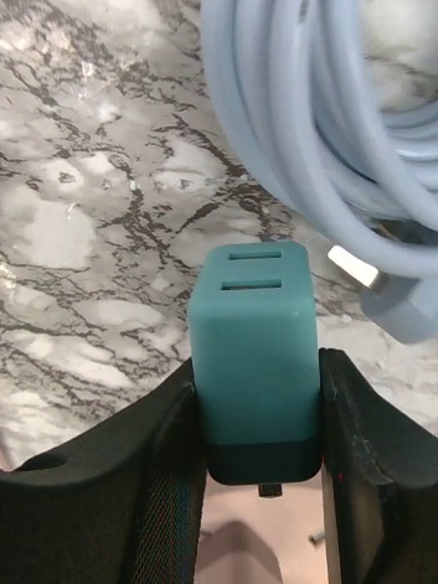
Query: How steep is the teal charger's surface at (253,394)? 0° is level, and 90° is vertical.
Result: 8°
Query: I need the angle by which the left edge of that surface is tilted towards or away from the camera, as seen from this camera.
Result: 3° away
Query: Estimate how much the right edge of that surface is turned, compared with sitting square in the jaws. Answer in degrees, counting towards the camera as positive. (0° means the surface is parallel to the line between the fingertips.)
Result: 0
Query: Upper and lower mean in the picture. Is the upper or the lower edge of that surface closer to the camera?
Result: Upper
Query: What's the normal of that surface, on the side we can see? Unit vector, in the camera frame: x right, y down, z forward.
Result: [-0.11, 0.36, -0.92]
